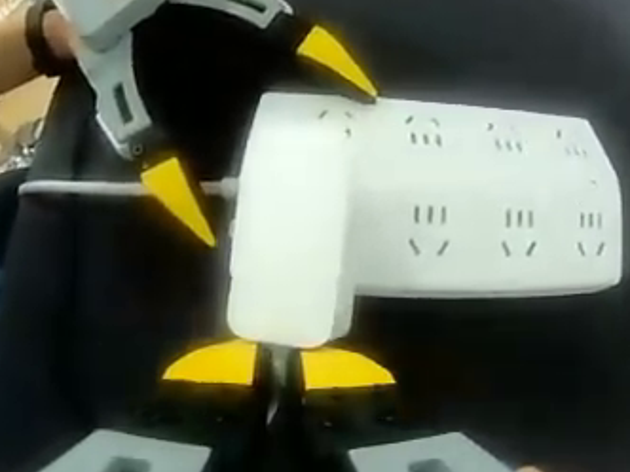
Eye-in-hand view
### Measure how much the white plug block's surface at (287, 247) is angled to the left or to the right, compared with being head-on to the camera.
11° left

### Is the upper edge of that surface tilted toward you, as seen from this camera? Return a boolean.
False

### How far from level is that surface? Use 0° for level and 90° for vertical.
11°

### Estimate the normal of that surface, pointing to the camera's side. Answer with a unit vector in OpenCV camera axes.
[-0.13, -0.17, -0.98]

